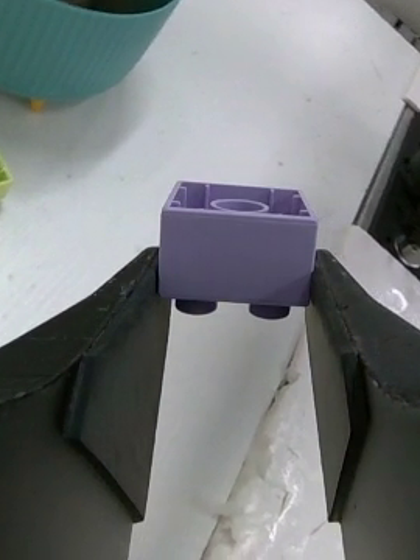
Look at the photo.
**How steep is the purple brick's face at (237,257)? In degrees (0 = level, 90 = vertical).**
52 degrees

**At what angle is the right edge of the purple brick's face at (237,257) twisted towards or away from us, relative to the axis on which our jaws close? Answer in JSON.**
{"direction": "away", "degrees": 1}

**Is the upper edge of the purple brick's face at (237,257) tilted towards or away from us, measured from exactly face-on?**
Towards

